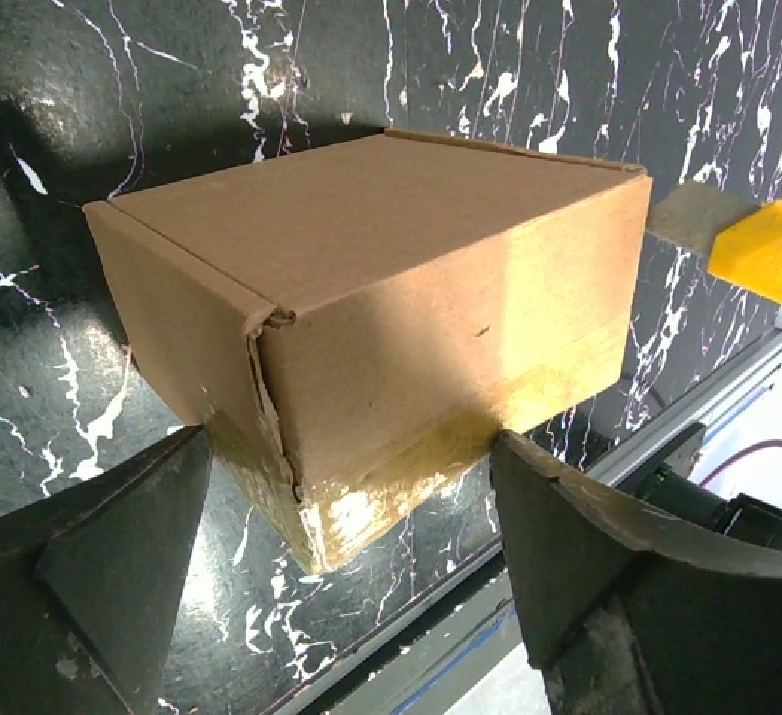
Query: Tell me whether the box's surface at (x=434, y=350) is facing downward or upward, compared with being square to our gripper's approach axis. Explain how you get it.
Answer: Normal (right, down, forward): x=0.63, y=0.38, z=-0.67
Fingers: x=-0.03, y=-0.76, z=0.65
Result: Upward.
